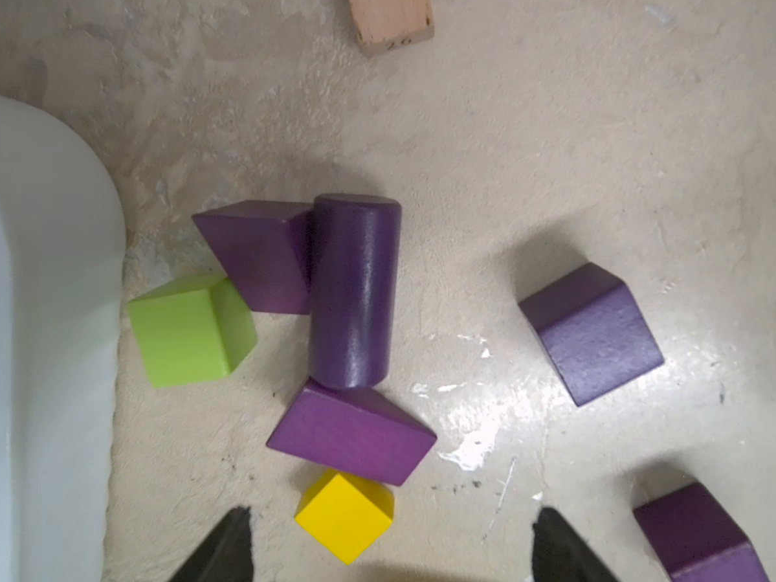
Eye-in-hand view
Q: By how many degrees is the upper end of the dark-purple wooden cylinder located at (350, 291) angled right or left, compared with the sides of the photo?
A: 2 degrees right.
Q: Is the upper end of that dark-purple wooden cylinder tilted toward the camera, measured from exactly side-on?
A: Yes.
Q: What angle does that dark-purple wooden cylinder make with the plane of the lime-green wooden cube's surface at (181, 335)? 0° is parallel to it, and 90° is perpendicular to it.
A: 1 degree.
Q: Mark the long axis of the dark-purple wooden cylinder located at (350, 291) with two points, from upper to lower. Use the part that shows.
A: (354, 195) and (347, 388)
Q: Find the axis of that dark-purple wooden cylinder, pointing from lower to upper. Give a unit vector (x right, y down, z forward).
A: (0.06, -0.95, -0.29)
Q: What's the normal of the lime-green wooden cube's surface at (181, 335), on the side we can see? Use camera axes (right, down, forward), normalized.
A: (-0.03, 0.27, -0.96)
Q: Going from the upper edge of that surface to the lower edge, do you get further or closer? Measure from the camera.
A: Further.
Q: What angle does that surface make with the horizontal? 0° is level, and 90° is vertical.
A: 3 degrees.
